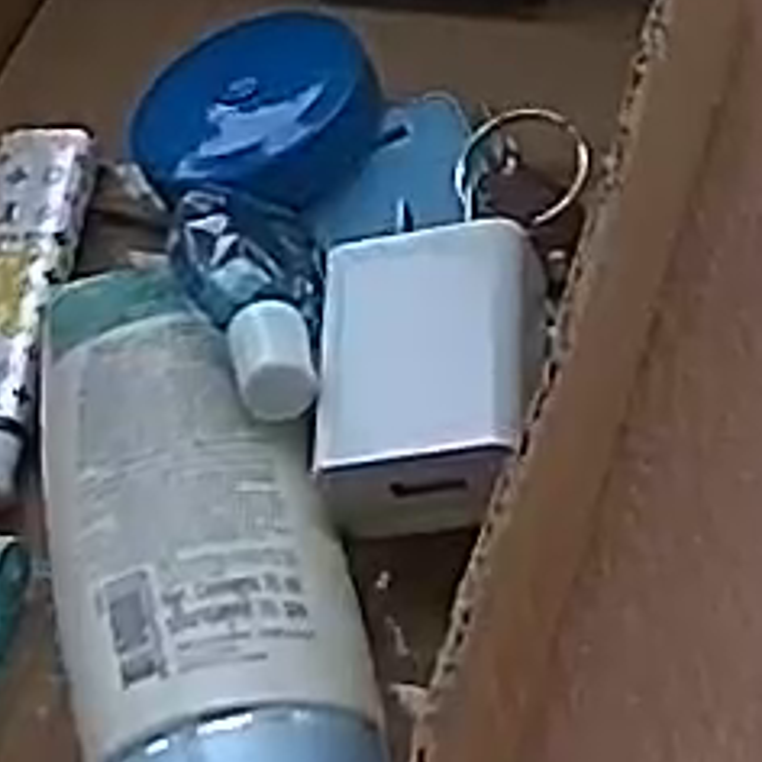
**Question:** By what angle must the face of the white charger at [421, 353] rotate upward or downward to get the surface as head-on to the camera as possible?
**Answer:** turn it 38° down

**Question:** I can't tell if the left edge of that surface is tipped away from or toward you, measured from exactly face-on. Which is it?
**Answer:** away

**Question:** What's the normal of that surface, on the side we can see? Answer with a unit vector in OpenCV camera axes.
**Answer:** (-0.31, -0.57, -0.76)

